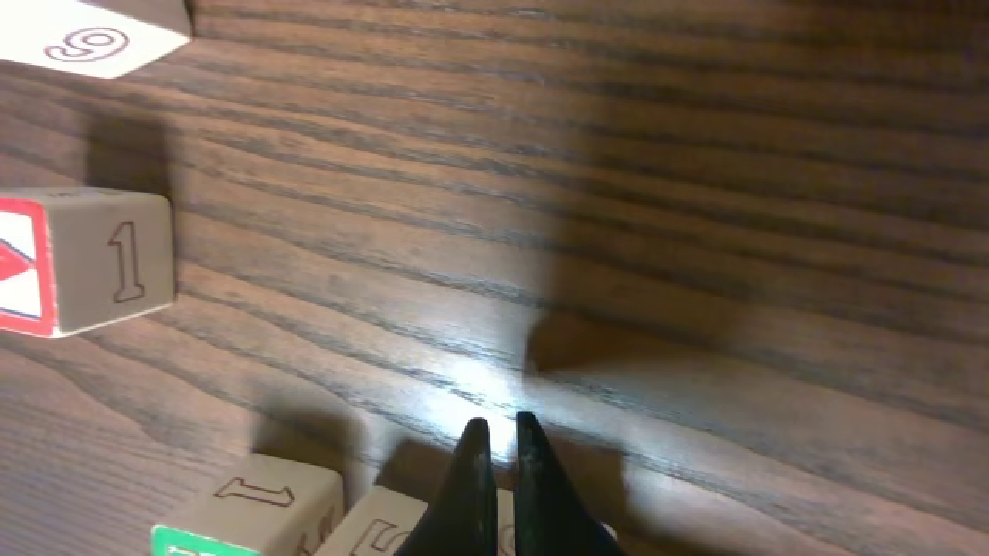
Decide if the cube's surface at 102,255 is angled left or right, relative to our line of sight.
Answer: right
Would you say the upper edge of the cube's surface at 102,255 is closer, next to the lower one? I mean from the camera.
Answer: yes
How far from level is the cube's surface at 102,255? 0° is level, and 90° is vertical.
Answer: 89 deg
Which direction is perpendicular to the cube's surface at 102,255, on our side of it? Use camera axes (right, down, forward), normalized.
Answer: (0.97, 0.13, -0.22)
